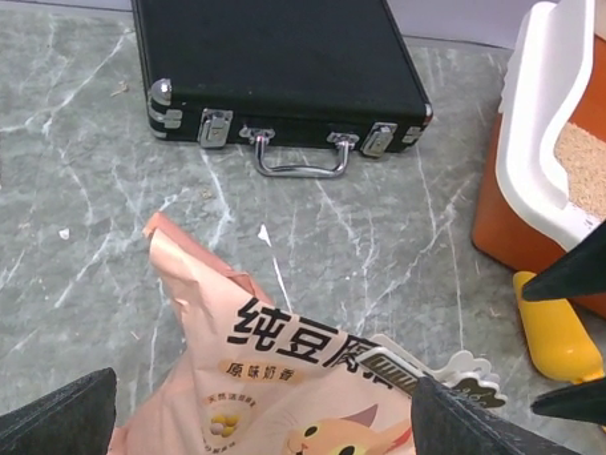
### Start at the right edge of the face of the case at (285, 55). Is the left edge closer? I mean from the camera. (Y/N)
Y

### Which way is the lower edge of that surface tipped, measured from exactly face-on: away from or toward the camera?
toward the camera

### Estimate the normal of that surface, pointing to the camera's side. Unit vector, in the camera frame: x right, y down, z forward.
(0.33, -0.55, -0.77)

